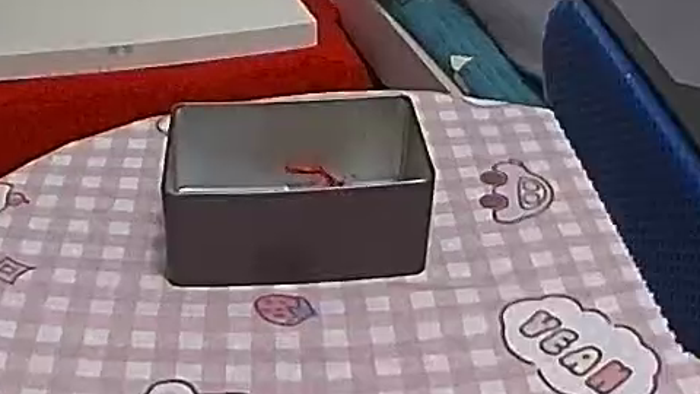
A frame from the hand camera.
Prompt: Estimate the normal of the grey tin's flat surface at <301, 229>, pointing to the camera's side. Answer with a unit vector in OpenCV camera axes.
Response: (0.12, 0.59, -0.80)

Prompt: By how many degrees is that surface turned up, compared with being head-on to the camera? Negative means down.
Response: -38

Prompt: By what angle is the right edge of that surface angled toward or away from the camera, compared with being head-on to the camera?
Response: away from the camera by 5°

